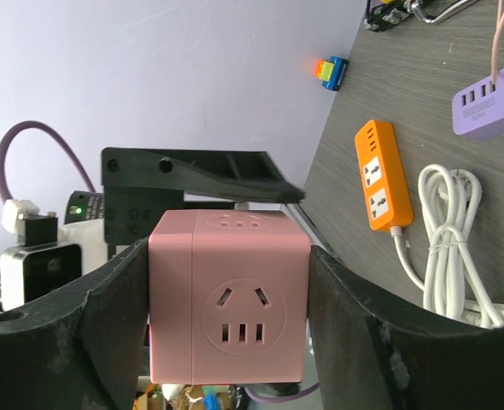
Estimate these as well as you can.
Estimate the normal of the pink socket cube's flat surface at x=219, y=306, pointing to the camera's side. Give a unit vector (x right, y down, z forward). [0.07, 0.15, -0.99]
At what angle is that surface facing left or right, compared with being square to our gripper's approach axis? Right by 3°
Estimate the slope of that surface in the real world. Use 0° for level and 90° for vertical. 77°
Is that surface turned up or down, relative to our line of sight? Down
